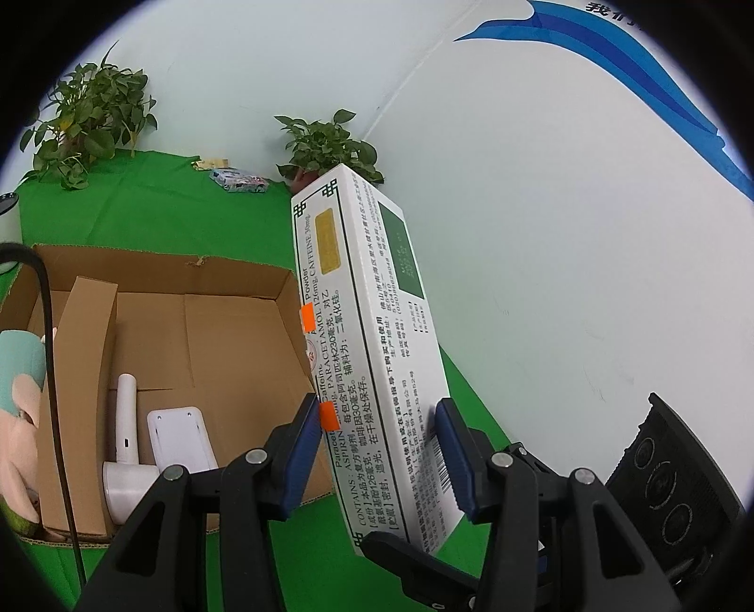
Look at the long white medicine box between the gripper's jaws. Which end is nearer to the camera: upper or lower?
The lower end
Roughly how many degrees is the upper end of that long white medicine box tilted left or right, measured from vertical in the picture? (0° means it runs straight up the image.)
Left by 10°
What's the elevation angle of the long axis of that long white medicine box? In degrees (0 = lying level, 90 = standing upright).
27°
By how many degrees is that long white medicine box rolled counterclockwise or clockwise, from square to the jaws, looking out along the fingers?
Counterclockwise by 12°
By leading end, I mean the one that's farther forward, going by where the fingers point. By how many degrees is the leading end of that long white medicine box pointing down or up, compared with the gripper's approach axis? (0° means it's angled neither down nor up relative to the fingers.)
Up by 61°
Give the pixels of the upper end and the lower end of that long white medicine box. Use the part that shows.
(340, 165) and (412, 558)
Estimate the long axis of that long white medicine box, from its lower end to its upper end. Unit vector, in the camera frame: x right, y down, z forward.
(-0.18, -0.94, 0.30)
